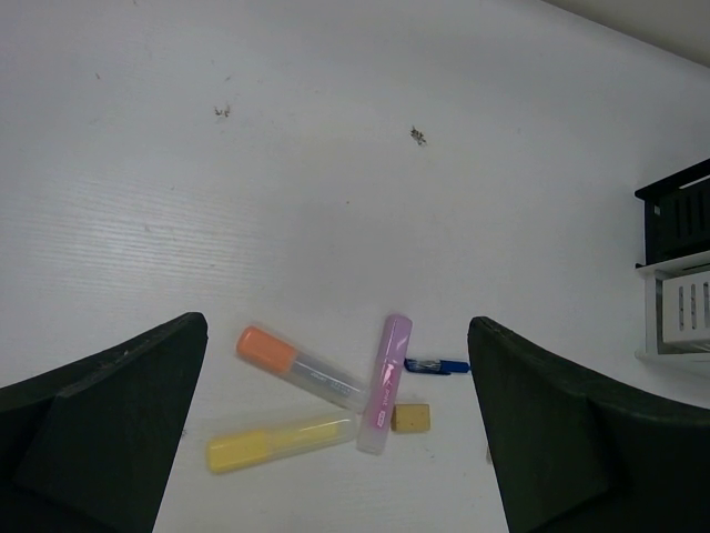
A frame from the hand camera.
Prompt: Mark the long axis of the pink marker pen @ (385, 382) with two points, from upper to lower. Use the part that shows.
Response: (401, 315) and (369, 453)

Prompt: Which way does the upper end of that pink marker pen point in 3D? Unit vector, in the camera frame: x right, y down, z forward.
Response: [0.25, -0.91, 0.34]

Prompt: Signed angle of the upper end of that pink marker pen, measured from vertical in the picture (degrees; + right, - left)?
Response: 13

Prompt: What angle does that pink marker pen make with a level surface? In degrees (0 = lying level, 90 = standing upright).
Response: 0°

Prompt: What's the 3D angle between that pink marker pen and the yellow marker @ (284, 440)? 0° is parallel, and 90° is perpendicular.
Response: 65°

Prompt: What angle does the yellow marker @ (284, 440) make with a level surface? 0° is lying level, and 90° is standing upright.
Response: 6°

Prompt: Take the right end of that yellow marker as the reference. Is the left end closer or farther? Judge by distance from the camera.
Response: closer

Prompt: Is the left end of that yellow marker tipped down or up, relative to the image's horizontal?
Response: down

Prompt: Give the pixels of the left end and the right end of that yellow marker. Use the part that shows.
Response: (207, 459) and (356, 423)

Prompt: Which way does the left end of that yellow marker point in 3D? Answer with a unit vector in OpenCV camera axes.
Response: [-0.89, 0.05, -0.46]

